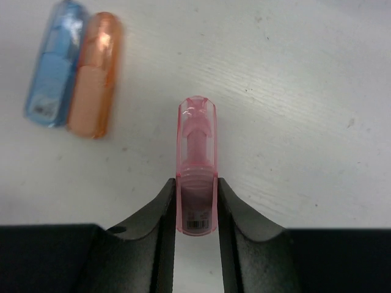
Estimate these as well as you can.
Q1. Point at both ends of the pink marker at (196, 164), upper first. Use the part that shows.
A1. (198, 96) and (193, 235)

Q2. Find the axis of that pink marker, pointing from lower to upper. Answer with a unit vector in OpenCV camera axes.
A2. (0.03, -1.00, -0.04)

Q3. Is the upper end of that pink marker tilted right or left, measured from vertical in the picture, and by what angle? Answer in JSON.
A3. {"direction": "right", "degrees": 2}

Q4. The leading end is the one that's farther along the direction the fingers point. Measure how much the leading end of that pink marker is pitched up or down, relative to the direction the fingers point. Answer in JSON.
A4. {"direction": "up", "degrees": 43}

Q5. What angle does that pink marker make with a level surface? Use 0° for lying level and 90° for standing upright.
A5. 8 deg

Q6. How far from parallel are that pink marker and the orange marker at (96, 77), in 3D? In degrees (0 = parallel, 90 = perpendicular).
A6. 9 deg

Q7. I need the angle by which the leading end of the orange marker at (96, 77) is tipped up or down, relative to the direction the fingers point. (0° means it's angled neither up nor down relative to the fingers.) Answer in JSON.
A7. {"direction": "up", "degrees": 46}

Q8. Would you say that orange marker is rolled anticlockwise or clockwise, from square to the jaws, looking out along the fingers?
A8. clockwise

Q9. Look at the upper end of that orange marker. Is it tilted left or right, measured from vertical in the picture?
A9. right

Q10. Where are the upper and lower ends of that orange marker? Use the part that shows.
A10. (105, 11) and (87, 137)

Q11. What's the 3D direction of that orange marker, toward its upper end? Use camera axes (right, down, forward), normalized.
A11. (0.18, -0.98, -0.10)

